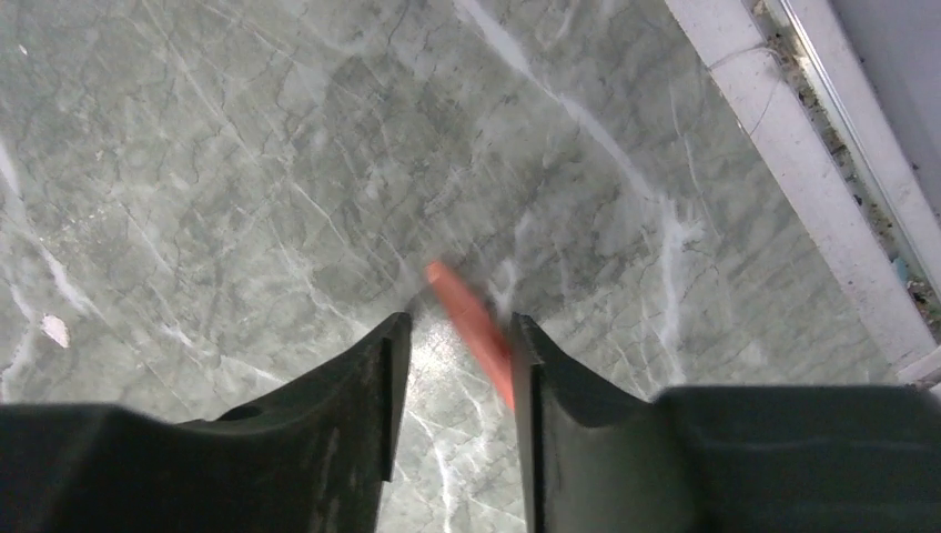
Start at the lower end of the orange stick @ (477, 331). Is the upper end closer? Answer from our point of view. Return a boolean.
True
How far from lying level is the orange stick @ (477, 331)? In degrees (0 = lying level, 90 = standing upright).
7 deg
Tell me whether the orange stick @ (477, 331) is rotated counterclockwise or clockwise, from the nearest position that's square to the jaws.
Counterclockwise
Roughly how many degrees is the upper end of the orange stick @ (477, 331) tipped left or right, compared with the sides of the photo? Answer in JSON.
{"direction": "left", "degrees": 31}
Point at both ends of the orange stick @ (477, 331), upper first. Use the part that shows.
(435, 260) and (521, 404)
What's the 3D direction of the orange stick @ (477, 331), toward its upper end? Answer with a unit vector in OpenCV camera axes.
[-0.48, -0.84, -0.24]
